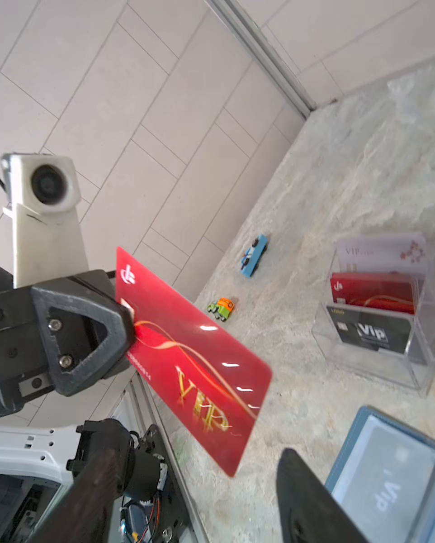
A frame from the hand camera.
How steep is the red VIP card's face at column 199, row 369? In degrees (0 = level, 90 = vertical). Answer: 44 deg
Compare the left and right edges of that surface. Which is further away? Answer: The left edge
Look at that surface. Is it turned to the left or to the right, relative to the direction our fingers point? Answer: To the left
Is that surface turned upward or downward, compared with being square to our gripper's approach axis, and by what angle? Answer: Upward by 11 deg
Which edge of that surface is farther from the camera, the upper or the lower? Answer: The lower edge
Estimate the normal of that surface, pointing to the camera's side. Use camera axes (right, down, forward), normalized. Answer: (-0.62, 0.15, -0.77)
